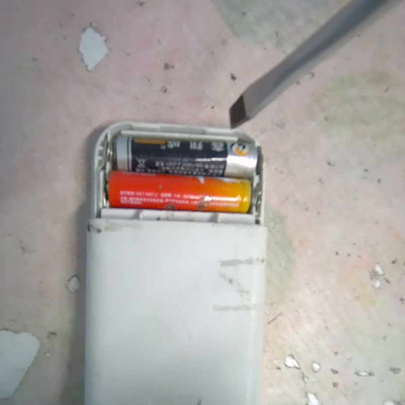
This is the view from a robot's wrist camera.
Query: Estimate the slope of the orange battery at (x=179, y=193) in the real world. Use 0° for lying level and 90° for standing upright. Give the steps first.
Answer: Ends: right (x=251, y=198); left (x=108, y=188)
Axis, left to right (right, down, forward): [0.98, 0.08, 0.18]
Up: [0.22, -0.22, -0.95]
Result: 2 deg
